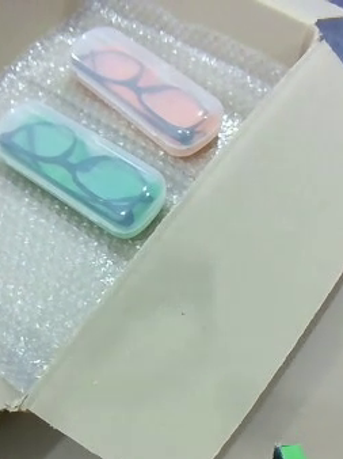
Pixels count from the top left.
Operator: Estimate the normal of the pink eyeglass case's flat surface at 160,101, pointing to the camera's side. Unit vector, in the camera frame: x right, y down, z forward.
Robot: (-0.07, -0.47, -0.88)
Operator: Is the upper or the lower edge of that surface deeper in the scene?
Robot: Upper.
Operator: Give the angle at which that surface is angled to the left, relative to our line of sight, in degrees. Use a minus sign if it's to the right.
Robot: 7
